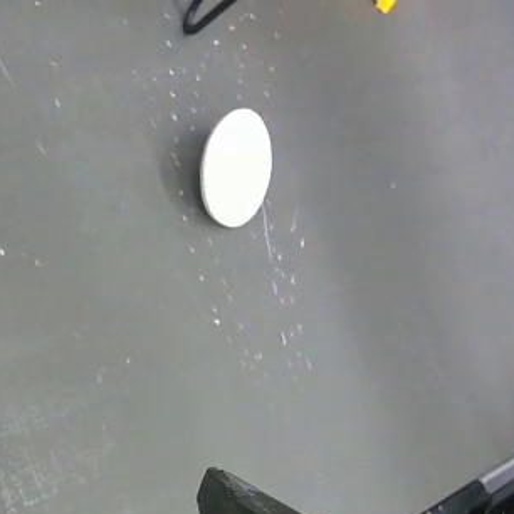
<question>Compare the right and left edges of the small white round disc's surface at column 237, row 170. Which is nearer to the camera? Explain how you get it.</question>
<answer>Normal (right, down, forward): x=0.83, y=0.10, z=-0.54
Result: Left.</answer>
